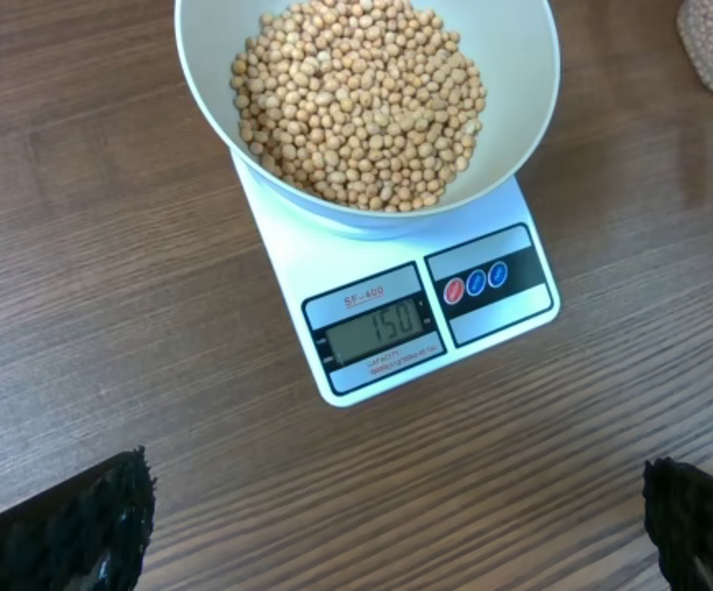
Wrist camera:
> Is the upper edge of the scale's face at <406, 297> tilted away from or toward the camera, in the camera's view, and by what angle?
away by 2 deg
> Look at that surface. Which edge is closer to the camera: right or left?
left
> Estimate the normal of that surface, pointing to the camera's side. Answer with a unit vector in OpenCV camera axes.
(0.14, -0.04, -0.99)
